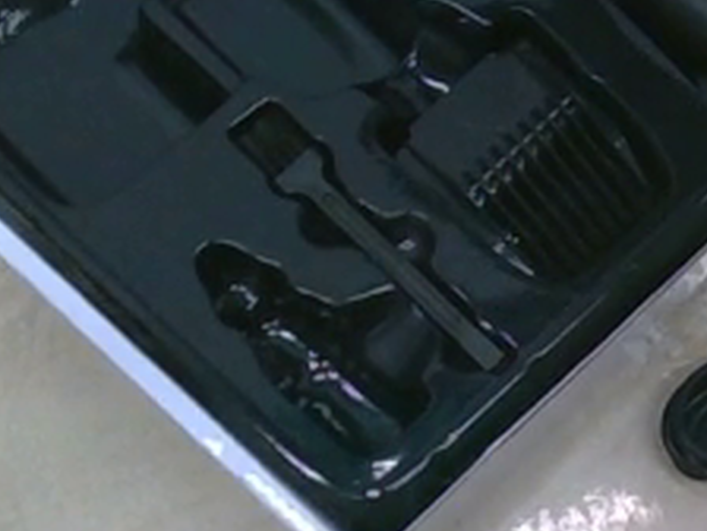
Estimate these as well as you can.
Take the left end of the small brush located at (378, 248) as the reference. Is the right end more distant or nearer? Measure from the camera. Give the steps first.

Ends: right (498, 366); left (246, 117)
Axis, left to right (right, down, forward): [0.66, 0.66, -0.36]
Result: nearer

